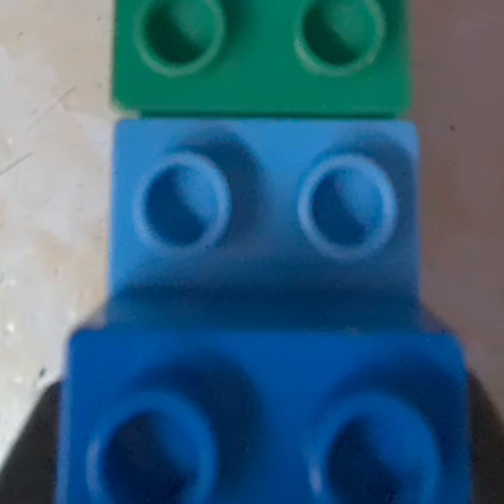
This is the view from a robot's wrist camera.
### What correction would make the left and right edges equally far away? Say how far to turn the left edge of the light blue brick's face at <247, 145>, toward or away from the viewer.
0 degrees

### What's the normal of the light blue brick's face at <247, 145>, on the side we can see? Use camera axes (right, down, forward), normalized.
x=0.00, y=0.08, z=-1.00

